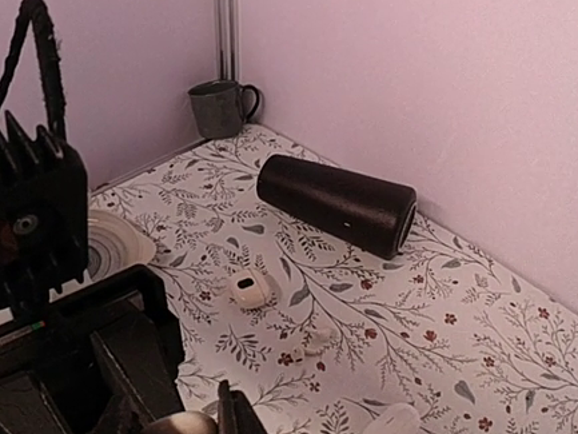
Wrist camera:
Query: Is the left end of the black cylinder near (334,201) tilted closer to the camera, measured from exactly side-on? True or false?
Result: false
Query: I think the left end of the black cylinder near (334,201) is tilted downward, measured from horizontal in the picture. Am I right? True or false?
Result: false
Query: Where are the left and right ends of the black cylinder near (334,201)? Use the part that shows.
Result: (259,173) and (408,229)
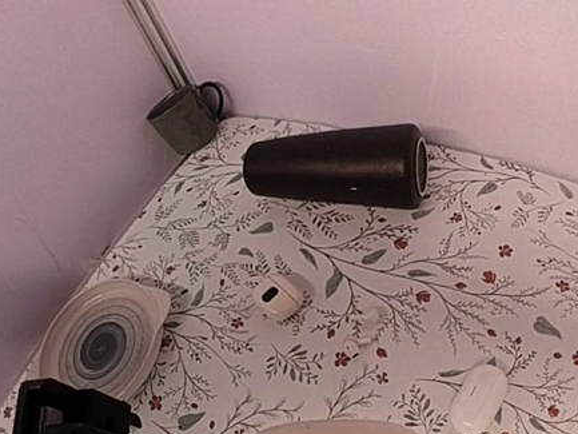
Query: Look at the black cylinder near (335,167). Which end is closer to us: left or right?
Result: the right end
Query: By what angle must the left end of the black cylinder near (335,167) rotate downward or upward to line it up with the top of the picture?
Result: turn it upward by 1 degree
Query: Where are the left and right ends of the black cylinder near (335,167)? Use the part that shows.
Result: (244,170) and (426,167)
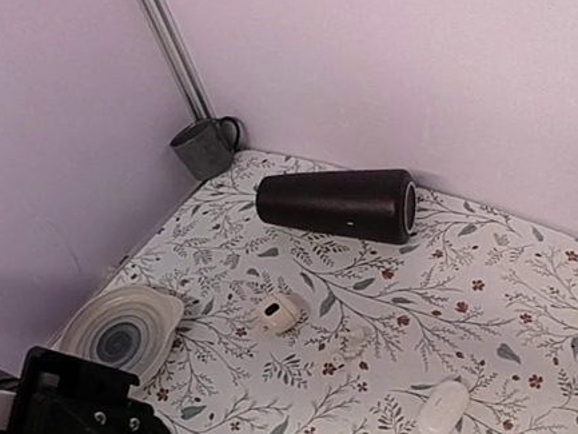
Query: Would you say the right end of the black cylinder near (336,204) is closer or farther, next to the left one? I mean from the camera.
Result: closer
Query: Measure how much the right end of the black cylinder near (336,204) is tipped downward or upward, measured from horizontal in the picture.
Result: downward by 5 degrees
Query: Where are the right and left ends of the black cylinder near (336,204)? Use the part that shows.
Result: (415,212) and (256,198)
